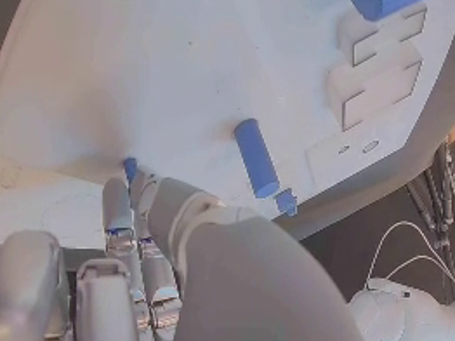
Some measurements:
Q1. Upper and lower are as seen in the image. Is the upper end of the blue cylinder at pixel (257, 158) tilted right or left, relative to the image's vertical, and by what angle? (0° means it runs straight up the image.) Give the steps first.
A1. Ends: upper (242, 121); lower (271, 194)
Result: 21° left

